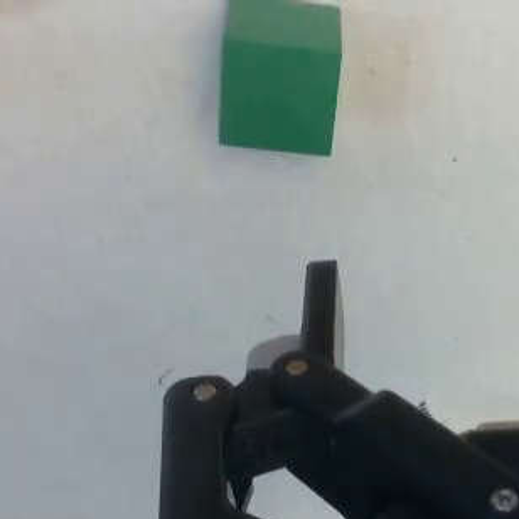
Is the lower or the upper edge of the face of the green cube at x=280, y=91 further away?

lower

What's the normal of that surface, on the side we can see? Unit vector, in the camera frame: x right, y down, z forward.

x=-0.04, y=0.56, z=-0.83

